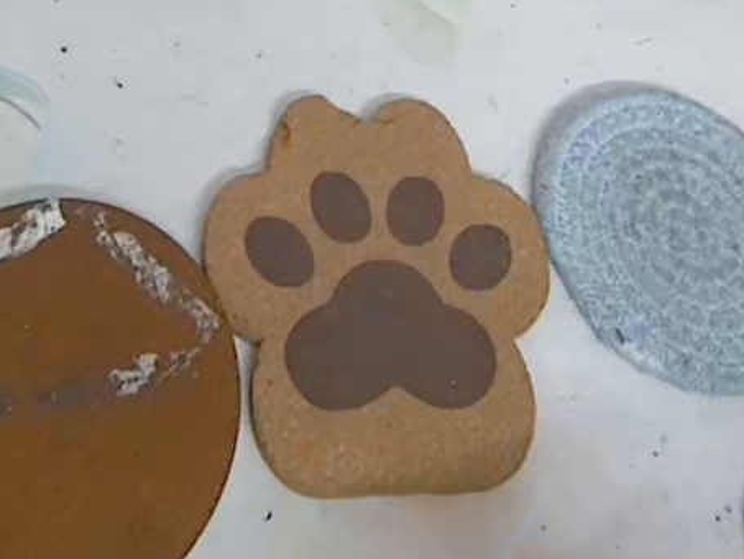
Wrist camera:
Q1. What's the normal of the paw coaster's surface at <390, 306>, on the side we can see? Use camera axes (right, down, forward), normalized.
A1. (0.25, -0.36, -0.90)

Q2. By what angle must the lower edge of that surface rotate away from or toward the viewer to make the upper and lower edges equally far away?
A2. Turn it 21 degrees away from the viewer.

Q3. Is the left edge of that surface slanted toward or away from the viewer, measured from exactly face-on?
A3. Toward the viewer.

